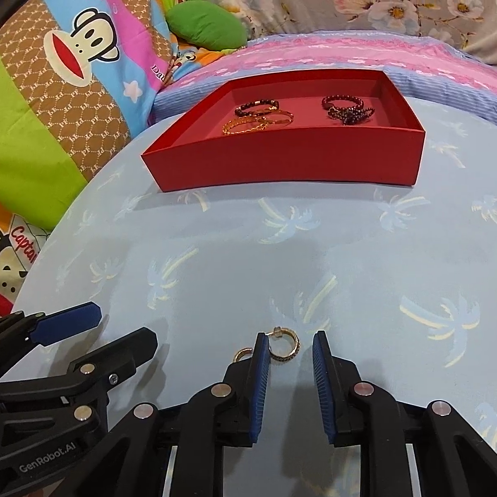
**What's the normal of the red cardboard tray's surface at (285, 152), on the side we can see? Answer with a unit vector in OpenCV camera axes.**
[-0.24, 0.80, -0.55]

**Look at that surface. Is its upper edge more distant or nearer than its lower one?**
Nearer

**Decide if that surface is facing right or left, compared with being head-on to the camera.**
Left

